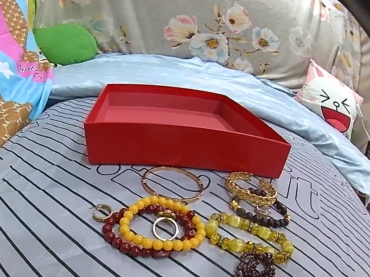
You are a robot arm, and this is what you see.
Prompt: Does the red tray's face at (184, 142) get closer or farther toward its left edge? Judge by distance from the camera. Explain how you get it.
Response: Normal (right, down, forward): x=0.17, y=0.44, z=-0.88
Result: closer

